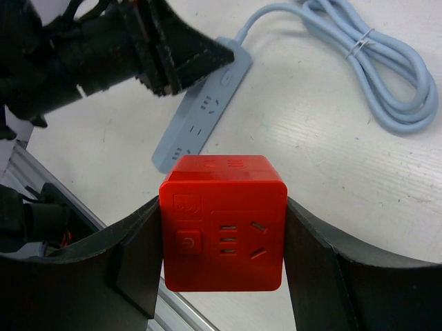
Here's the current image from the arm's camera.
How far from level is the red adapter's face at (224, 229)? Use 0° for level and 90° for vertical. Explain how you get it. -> Normal (right, down, forward): x=-0.01, y=0.13, z=-0.99
Up: x=-0.53, y=-0.16, z=-0.83
Result: 36 degrees
